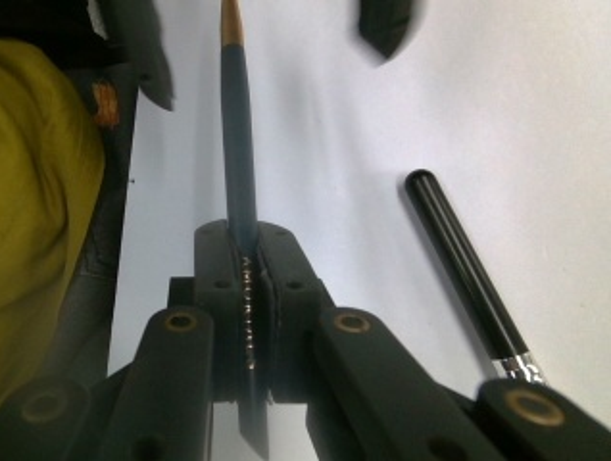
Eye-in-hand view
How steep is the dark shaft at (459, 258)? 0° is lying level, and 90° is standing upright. 1 deg
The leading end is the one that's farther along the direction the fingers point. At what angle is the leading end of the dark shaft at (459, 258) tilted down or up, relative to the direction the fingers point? up by 54 deg
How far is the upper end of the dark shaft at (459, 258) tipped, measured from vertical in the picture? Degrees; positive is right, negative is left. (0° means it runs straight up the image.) -27
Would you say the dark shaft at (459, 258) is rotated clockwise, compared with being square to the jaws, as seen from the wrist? no
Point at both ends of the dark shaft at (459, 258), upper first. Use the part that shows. (414, 171) and (510, 356)
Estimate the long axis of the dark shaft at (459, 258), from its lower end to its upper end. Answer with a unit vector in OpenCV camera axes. x=-0.36, y=-0.91, z=0.21
